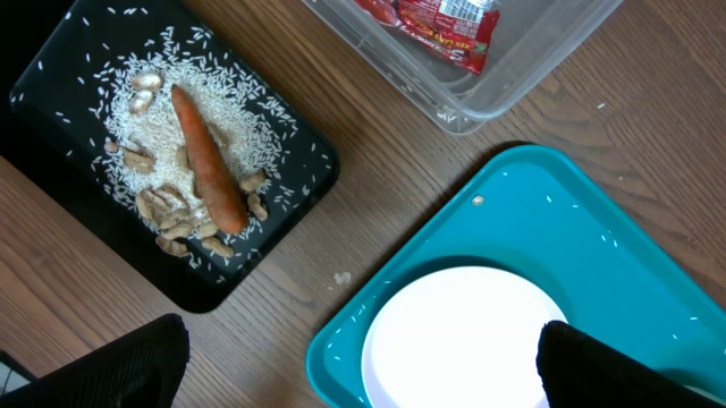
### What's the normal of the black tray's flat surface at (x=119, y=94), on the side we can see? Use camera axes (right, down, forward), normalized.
(-0.03, 0.16, -0.99)

